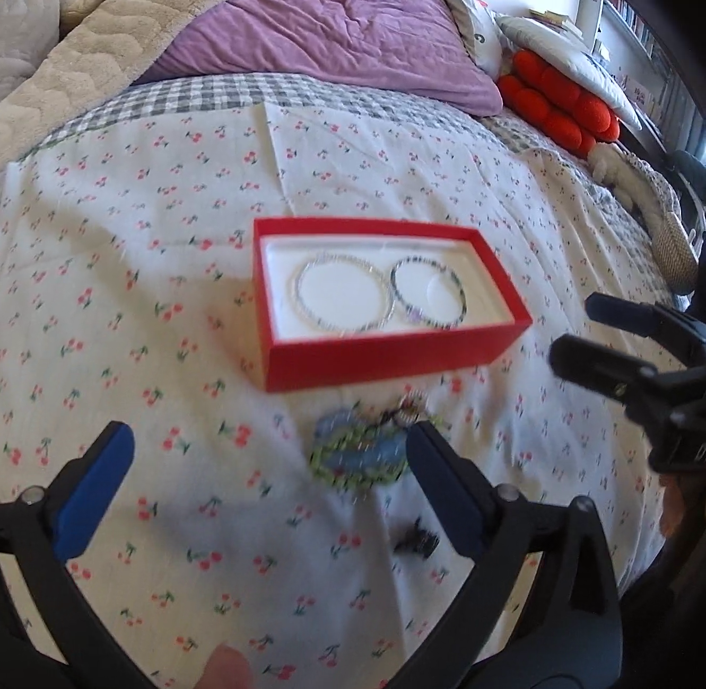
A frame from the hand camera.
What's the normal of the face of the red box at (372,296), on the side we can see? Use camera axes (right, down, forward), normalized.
[0.31, -0.46, -0.83]
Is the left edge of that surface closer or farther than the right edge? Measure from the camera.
Closer
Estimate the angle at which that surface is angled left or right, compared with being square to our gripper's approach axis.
6° right
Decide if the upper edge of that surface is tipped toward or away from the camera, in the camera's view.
Away
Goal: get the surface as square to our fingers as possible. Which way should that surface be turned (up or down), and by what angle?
Turn it 45° down
